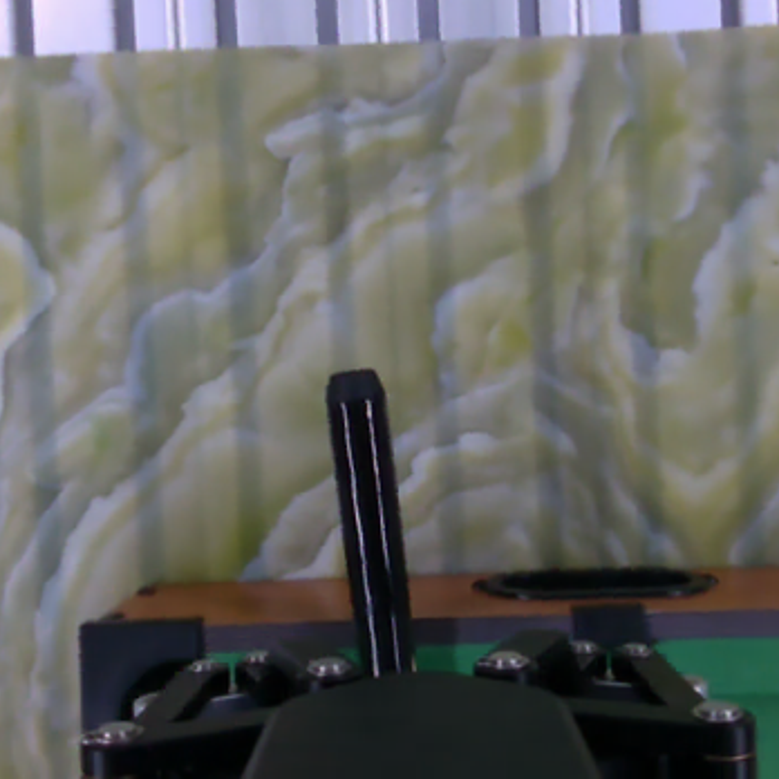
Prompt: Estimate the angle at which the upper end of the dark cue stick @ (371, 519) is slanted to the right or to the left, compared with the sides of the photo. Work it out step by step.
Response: Ends: upper (352, 371); lower (390, 674)
Result: left by 7 degrees

